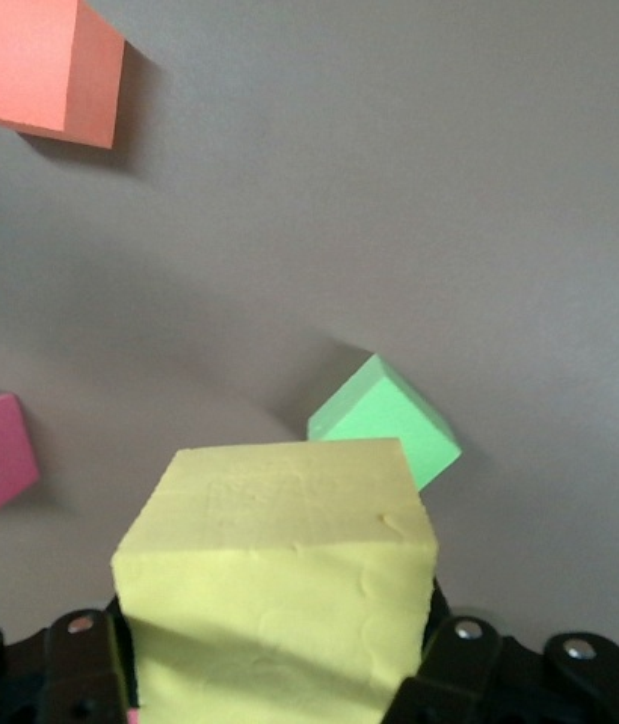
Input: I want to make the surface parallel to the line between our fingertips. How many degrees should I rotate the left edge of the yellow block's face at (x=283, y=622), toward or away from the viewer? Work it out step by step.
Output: Normal (right, down, forward): [-0.03, 0.23, -0.97]
Line between the fingertips: [1.00, -0.02, -0.03]
Result: 0 deg.
